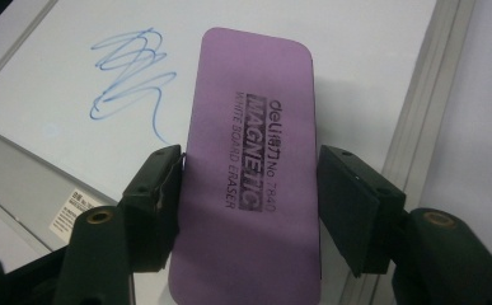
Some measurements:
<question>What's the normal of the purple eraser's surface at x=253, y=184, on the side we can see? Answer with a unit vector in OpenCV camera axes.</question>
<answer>x=0.12, y=-0.31, z=-0.95</answer>
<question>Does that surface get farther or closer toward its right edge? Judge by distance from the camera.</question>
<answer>farther</answer>
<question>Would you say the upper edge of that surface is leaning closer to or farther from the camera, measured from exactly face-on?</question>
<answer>farther</answer>
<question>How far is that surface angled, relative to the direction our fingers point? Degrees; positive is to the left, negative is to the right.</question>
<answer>-2</answer>
